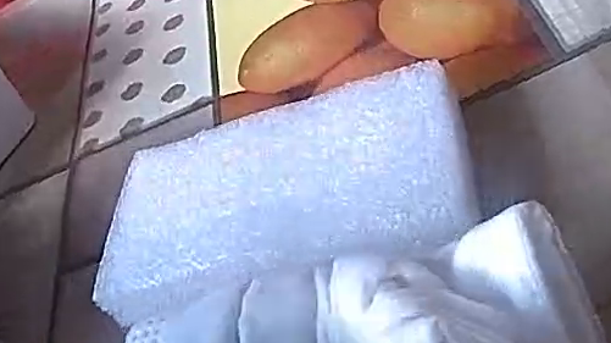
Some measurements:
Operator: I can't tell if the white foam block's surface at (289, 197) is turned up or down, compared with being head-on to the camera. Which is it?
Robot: Up.
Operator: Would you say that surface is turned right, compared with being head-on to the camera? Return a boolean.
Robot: False
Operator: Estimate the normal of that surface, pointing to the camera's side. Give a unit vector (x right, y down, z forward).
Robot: [-0.40, -0.61, -0.69]
